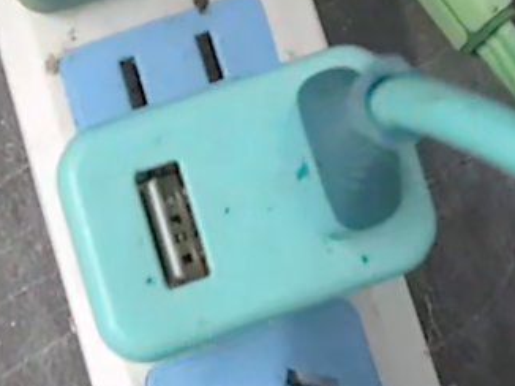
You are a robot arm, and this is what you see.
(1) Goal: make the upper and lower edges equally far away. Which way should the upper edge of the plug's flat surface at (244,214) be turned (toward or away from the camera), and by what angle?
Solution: Turn it toward the camera by 3°
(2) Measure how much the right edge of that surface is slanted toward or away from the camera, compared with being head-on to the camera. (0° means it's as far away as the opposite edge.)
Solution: Away by 3°
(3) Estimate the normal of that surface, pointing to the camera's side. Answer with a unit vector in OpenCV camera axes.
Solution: [0.06, -0.08, -1.00]
